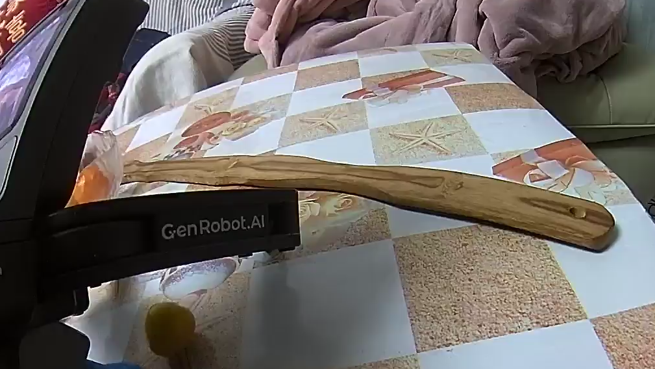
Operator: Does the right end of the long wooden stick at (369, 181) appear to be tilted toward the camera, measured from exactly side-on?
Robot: yes
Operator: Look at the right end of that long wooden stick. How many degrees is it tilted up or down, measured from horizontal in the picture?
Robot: down by 7°
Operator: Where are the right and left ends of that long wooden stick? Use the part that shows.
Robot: (613, 231) and (123, 171)
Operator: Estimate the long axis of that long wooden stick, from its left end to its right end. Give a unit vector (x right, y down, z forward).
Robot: x=0.82, y=0.11, z=-0.55
